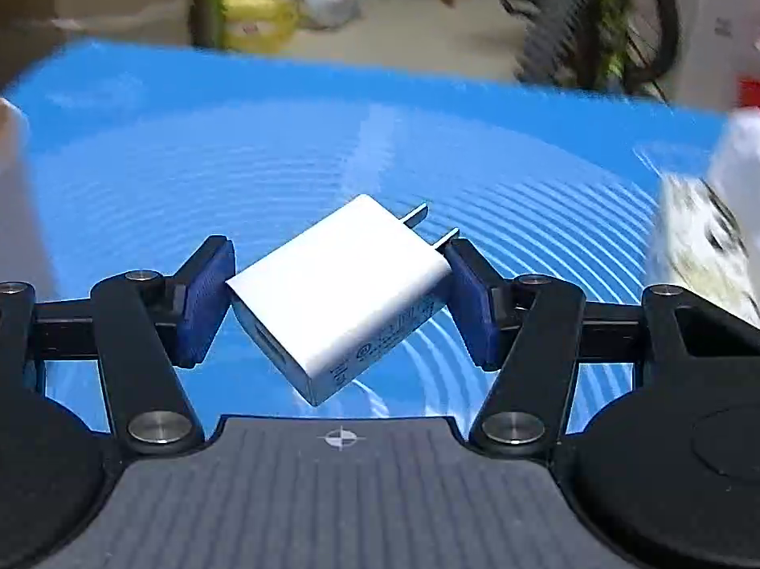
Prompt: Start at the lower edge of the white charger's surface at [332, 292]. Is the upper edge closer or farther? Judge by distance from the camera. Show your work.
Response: Normal (right, down, forward): x=-0.03, y=-0.57, z=-0.82
Result: farther

